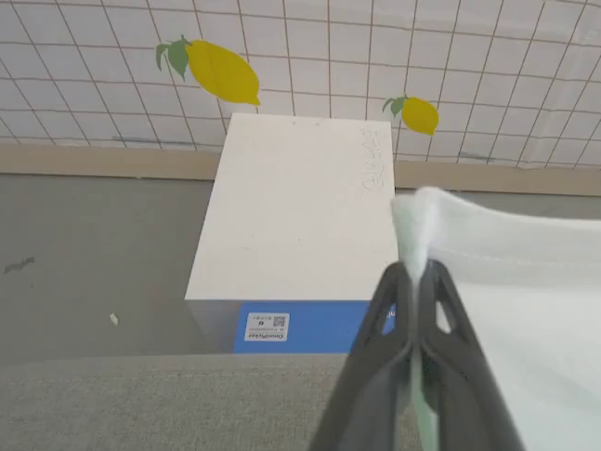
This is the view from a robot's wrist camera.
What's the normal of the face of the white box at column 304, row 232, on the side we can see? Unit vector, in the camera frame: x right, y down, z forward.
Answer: (-0.08, -0.61, -0.79)
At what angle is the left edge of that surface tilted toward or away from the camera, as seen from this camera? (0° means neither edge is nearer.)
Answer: 5° away
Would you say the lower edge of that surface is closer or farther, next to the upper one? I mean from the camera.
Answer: Closer
